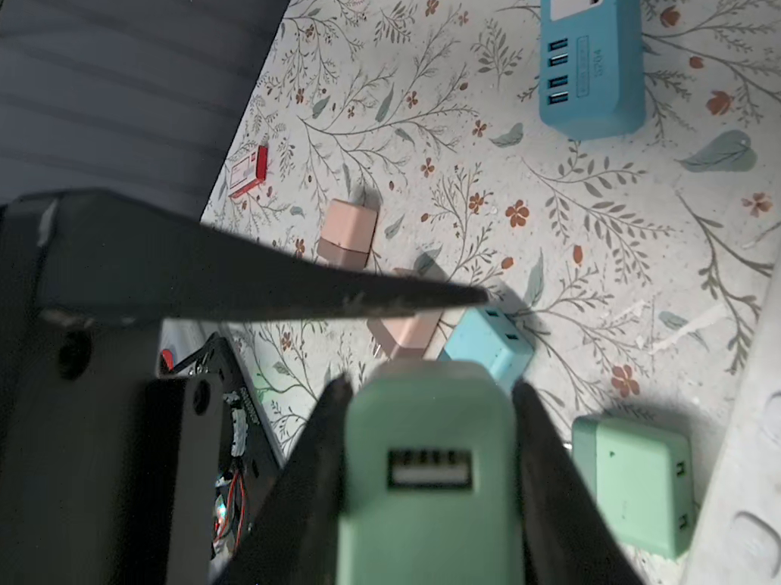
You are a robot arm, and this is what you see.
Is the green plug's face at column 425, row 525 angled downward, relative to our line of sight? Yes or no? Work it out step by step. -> Normal (right, down, forward): [-0.08, 0.07, -0.99]
Result: yes
